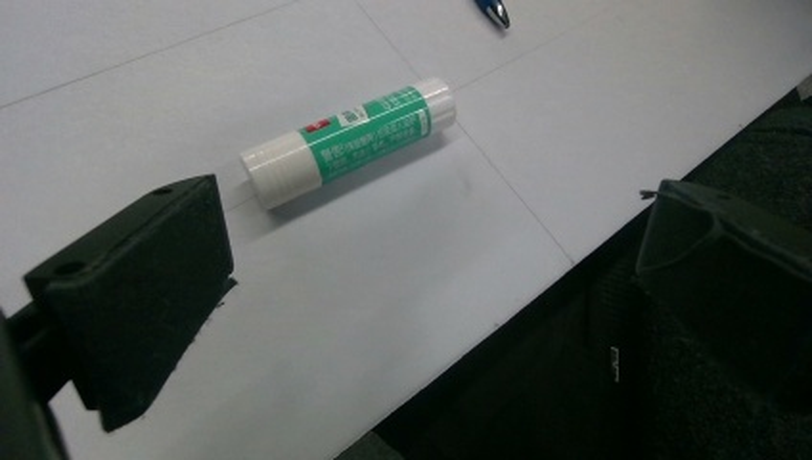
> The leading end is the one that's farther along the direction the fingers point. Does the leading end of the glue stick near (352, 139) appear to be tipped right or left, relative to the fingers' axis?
right
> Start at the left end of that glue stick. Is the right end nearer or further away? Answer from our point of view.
further away
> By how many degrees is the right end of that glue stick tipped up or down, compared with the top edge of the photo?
up by 23°
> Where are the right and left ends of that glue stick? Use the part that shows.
(451, 96) and (250, 183)
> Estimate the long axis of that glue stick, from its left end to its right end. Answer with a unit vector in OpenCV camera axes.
x=0.84, y=-0.45, z=0.30
